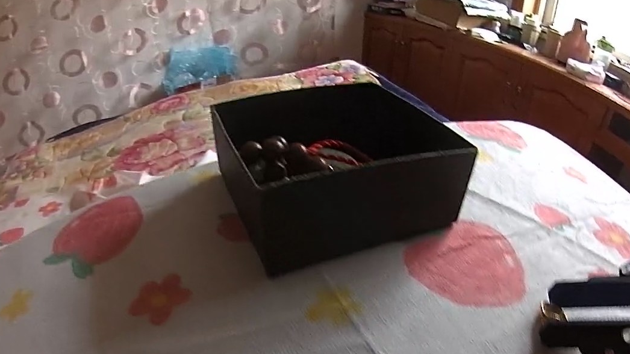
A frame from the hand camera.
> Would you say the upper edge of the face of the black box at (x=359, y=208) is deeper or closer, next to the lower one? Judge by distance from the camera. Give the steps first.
Normal (right, down, forward): [0.38, 0.48, -0.79]
Result: Closer.
